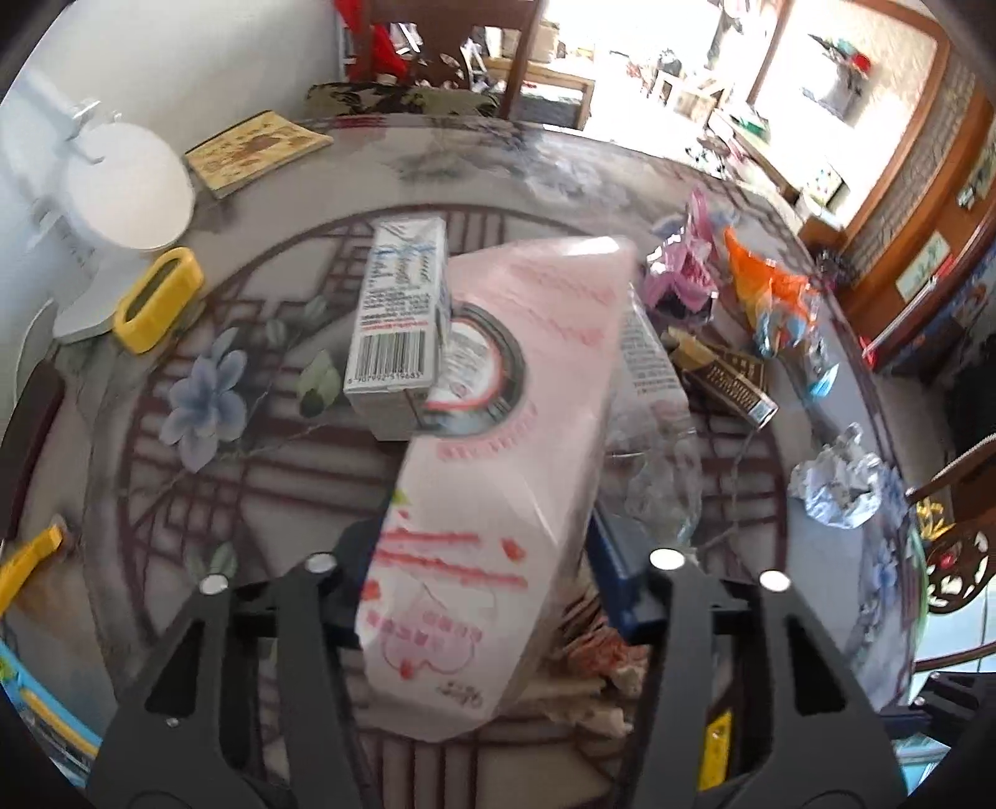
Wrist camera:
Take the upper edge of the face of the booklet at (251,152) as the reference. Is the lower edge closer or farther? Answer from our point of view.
Closer.
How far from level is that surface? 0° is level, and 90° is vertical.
2°.
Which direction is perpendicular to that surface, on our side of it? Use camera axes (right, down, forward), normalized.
[0.14, -0.46, -0.87]
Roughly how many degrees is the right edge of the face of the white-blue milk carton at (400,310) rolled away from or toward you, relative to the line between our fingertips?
Away from me by 1°.
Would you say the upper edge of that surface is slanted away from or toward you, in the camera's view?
Away from me.
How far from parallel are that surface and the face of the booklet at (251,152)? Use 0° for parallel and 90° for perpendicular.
7°.
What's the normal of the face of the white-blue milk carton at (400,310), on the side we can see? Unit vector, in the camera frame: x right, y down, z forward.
[0.04, -0.42, -0.91]
